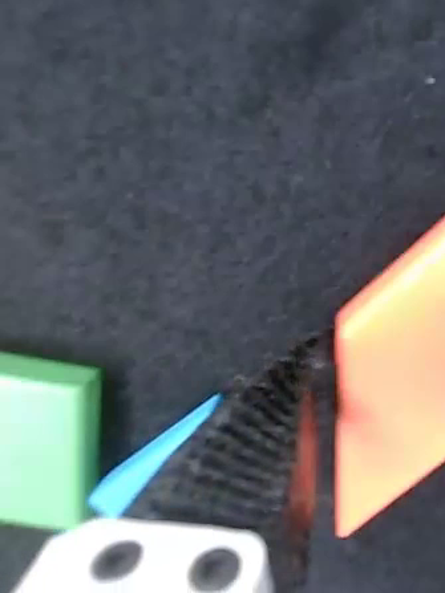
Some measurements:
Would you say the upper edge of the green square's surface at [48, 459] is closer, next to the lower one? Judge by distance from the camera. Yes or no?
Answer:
yes
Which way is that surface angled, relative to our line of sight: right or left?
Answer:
left
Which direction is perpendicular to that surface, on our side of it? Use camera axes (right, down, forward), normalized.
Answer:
[-0.25, 0.37, -0.89]
